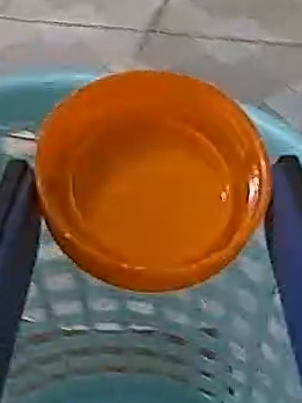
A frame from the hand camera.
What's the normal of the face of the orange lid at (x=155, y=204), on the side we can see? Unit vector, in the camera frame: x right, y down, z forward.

(-0.02, -0.45, -0.89)

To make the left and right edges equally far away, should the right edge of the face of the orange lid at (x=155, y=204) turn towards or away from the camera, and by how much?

Turn it away from the camera by 1 degree

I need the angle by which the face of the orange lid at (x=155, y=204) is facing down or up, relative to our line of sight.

Up by 27 degrees

